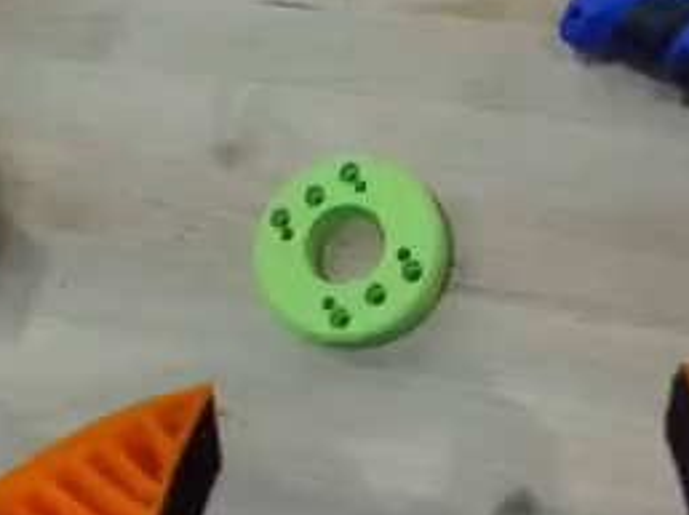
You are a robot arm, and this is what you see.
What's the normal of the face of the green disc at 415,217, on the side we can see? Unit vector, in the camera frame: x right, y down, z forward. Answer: [-0.29, -0.29, -0.91]
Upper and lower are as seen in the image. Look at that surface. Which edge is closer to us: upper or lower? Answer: the lower edge
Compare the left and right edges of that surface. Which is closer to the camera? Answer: the right edge
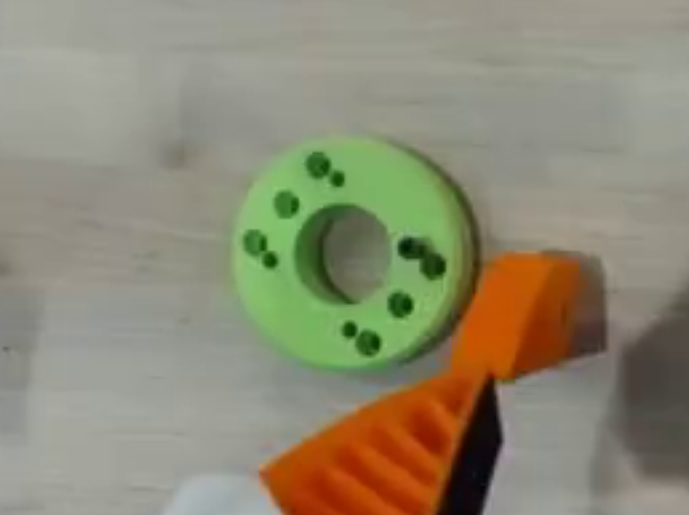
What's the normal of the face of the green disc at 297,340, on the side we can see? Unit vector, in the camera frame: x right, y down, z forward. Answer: [-0.41, -0.02, -0.91]
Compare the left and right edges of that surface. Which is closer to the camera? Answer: the right edge
